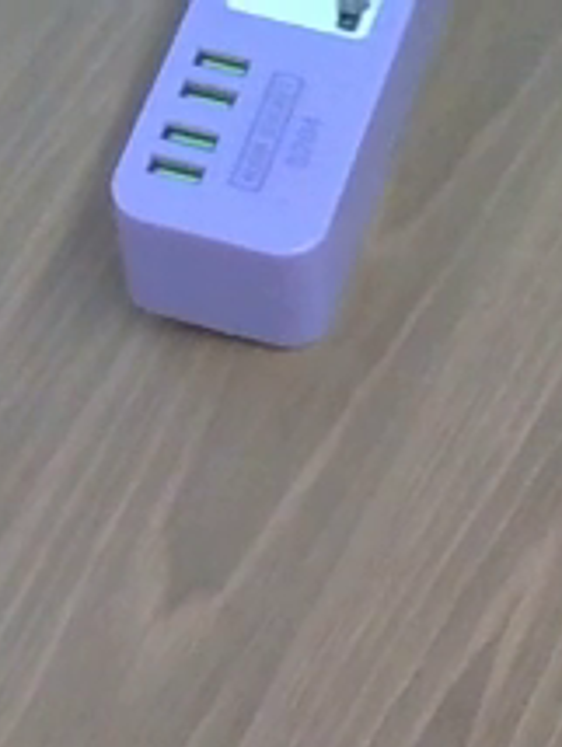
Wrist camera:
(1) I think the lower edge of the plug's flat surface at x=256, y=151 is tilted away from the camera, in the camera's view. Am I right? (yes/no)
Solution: no
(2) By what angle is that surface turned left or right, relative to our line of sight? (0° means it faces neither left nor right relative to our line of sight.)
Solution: 5 deg left
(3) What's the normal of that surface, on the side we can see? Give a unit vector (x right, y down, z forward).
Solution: (-0.06, -0.58, -0.81)
